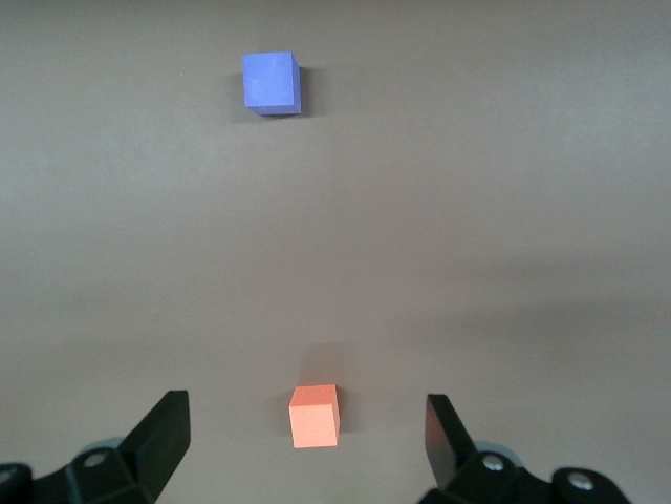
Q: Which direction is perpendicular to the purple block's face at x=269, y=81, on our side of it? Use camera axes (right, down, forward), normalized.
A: (-0.06, 0.19, -0.98)
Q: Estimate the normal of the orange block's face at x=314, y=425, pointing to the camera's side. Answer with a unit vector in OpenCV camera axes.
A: (-0.05, 0.14, -0.99)
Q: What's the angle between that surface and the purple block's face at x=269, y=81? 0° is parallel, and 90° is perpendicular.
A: 3 deg
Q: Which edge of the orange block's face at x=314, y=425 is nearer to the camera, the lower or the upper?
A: upper
